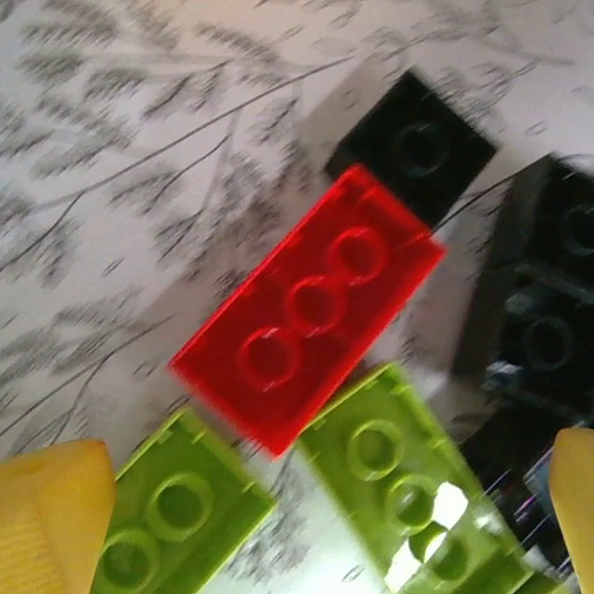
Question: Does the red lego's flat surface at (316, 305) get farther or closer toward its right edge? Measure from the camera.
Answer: Farther.

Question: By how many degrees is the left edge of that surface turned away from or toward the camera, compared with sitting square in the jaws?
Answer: Toward by 12°.

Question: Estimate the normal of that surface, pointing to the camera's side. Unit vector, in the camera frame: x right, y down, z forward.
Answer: [0.16, -0.11, -0.98]

